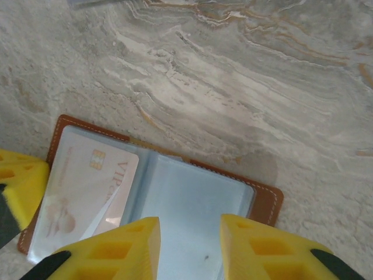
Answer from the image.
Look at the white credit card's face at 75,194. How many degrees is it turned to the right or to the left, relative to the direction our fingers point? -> 15° to the left
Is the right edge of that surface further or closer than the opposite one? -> closer
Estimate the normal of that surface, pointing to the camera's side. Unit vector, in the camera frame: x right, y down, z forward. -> x=-0.25, y=-0.02, z=-0.97
